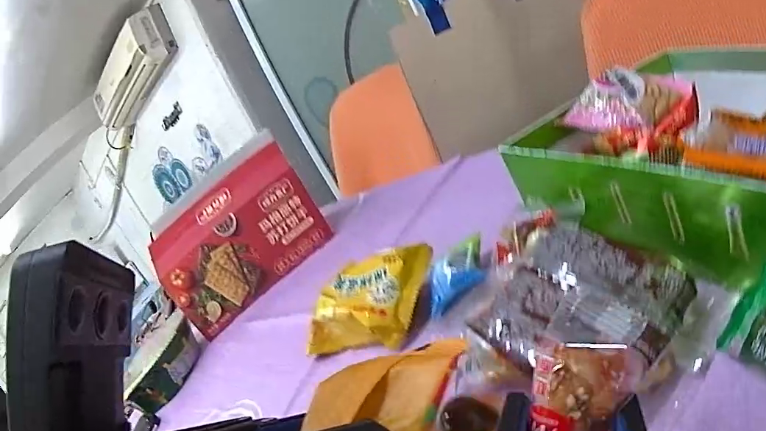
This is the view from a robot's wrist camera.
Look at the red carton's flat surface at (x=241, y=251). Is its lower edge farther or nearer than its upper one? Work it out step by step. Normal (right, down, forward): (0.26, 0.16, -0.95)
Result: farther
